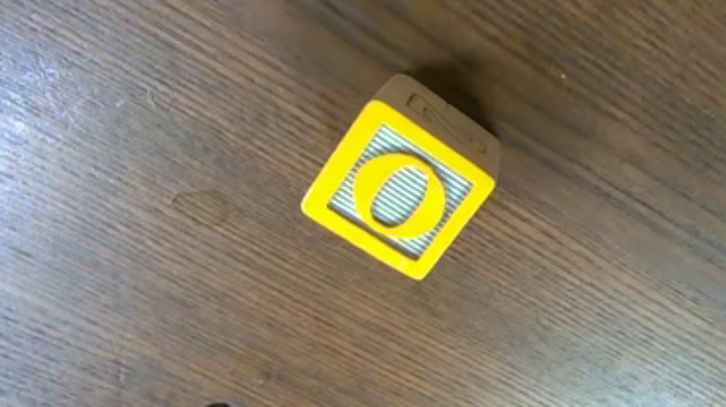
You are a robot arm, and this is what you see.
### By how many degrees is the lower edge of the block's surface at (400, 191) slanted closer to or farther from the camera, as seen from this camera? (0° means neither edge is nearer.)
farther from the camera by 20 degrees

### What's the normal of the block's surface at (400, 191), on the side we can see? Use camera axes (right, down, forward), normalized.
[-0.22, 0.36, -0.91]

